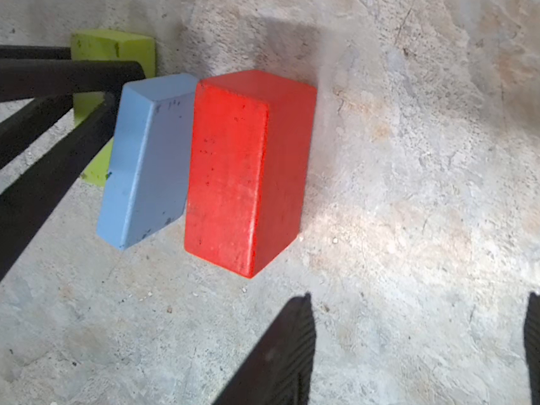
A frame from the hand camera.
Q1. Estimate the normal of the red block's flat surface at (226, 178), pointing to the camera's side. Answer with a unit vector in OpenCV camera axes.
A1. [-0.58, 0.35, -0.73]

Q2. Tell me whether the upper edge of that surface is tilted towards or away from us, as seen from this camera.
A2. Towards us.

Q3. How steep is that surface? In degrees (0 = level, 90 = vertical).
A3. 1°.

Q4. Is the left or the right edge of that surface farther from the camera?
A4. The left edge.

